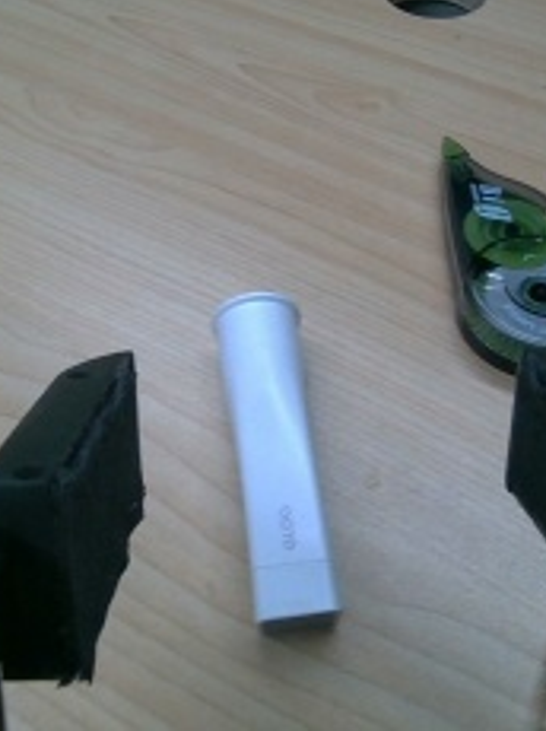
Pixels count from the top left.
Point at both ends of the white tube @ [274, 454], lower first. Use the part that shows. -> [299, 627] and [251, 293]
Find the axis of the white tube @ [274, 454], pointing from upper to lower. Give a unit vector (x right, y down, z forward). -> (0.13, 0.85, -0.51)
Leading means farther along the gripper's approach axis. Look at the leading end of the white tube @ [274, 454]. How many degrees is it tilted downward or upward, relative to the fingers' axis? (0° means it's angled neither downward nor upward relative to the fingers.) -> 40 degrees upward
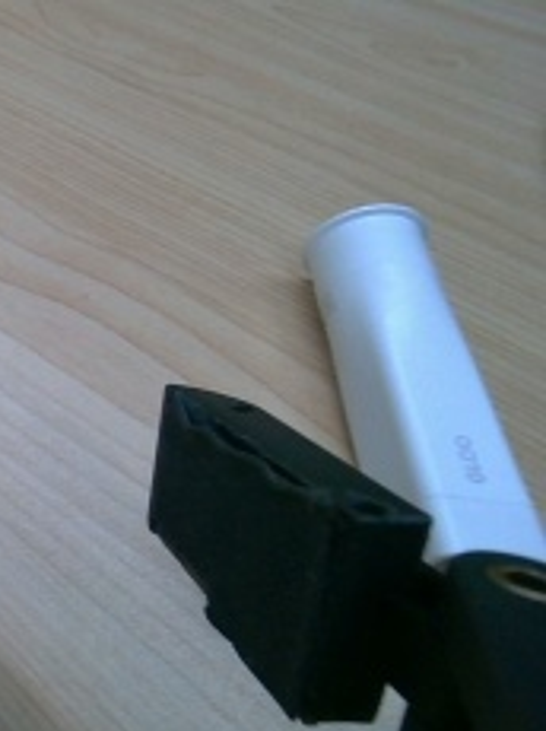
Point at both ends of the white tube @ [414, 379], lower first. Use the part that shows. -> [487, 563] and [349, 211]
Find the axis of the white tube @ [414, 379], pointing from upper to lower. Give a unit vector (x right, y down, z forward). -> (0.19, 0.82, -0.55)
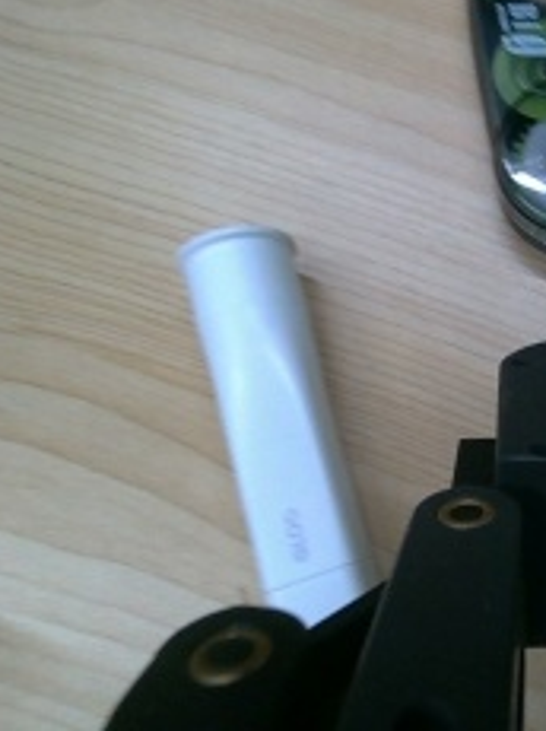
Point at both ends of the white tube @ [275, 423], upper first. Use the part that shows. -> [228, 228] and [324, 619]
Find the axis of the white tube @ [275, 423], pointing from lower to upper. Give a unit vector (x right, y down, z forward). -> (-0.22, -0.93, 0.29)
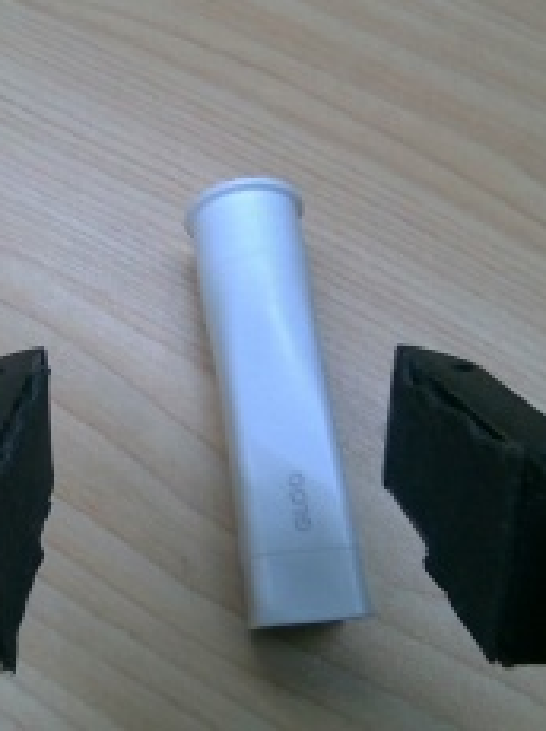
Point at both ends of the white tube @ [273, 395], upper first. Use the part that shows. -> [238, 178] and [310, 624]
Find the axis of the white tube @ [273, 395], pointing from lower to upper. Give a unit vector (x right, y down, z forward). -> (-0.15, -0.93, 0.35)
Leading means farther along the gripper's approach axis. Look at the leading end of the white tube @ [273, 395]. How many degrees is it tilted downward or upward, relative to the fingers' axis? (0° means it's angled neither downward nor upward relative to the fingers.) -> 49 degrees upward
